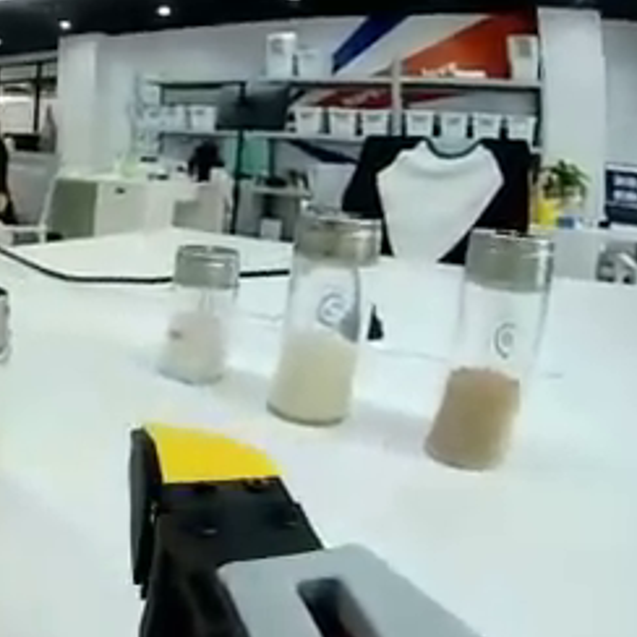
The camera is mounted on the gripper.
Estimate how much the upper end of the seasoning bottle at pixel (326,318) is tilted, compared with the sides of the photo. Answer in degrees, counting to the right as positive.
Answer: 8
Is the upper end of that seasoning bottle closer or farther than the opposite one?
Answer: Closer
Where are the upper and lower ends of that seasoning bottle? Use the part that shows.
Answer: (337,212) and (308,423)
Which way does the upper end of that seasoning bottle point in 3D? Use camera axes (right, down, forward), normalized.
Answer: x=0.11, y=-0.96, z=-0.26
